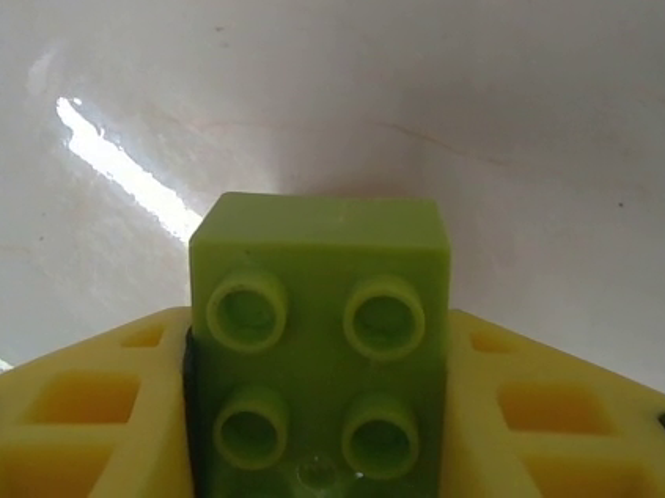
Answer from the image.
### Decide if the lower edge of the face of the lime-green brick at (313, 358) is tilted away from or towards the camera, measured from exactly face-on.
Away from the camera.

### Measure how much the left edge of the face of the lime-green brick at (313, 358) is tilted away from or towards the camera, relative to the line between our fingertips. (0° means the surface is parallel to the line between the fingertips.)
5° away from the camera.

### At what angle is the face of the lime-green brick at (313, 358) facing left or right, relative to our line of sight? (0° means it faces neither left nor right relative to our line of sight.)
6° left.

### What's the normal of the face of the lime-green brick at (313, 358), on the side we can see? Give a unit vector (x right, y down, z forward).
x=-0.06, y=0.33, z=-0.94

